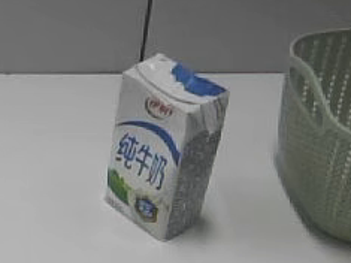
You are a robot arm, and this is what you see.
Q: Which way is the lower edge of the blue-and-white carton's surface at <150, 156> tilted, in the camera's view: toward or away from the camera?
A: away
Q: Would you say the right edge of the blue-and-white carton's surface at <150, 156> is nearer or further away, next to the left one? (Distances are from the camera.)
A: nearer
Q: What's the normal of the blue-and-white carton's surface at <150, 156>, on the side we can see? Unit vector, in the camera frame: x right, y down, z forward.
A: [-0.70, 0.23, -0.67]
